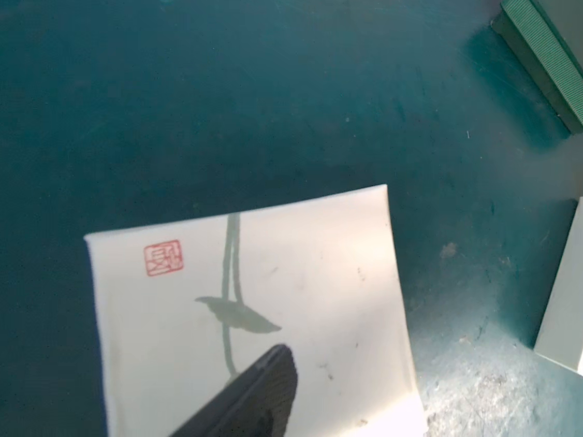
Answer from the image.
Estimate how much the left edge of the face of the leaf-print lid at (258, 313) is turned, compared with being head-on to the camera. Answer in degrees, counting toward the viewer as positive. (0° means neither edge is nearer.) -4
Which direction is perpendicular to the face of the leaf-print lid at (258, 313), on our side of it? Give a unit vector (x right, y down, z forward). [-0.02, -0.01, -1.00]
